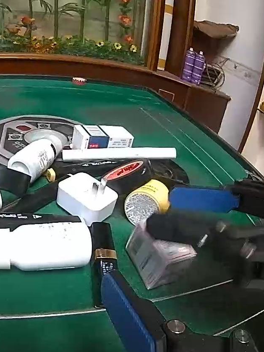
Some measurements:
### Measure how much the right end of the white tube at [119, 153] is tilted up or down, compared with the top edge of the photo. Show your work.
Ends: right [176, 152]; left [62, 156]
Result: Up by 2 degrees.

